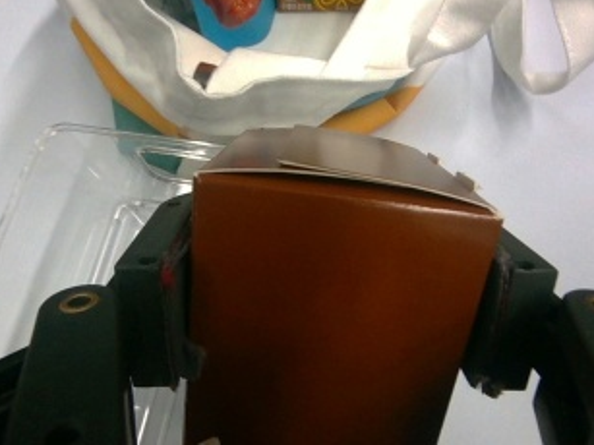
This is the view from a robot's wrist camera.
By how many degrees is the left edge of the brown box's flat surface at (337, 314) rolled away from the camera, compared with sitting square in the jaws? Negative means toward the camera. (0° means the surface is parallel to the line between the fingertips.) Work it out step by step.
Normal (right, down, forward): x=-0.02, y=0.29, z=-0.96
Line between the fingertips: x=1.00, y=0.00, z=0.05
Result: 4
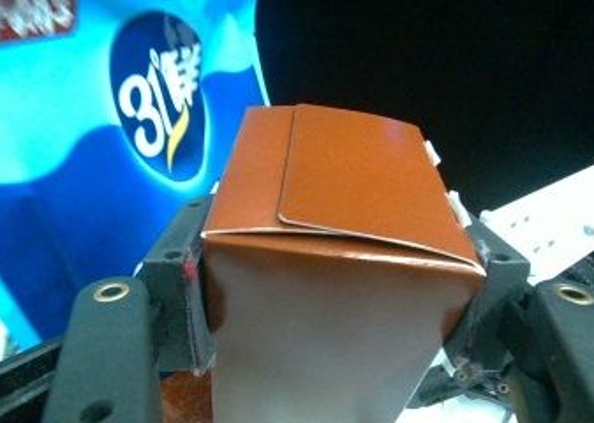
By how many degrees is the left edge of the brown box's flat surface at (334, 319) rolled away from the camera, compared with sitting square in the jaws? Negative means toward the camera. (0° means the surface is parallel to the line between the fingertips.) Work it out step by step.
Normal (right, down, forward): x=-0.02, y=0.56, z=-0.83
Line between the fingertips: x=1.00, y=0.00, z=0.04
Result: 3
